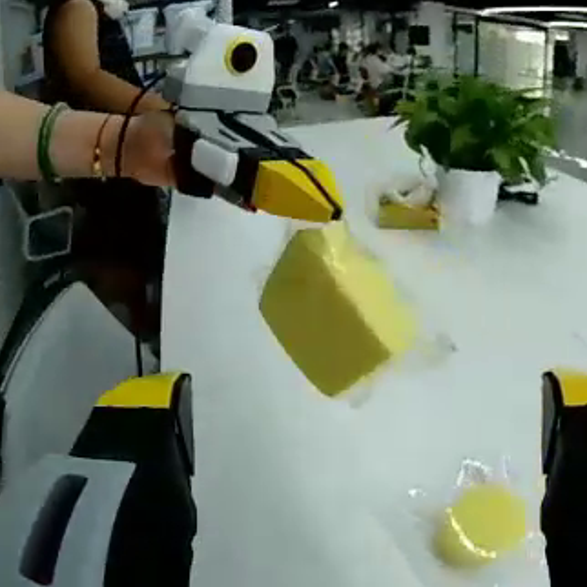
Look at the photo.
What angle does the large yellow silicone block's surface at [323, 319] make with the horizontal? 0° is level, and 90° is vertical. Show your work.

Normal (right, down, forward): [-0.72, 0.23, -0.66]
Up: [-0.11, -0.80, -0.58]
Result: 74 degrees

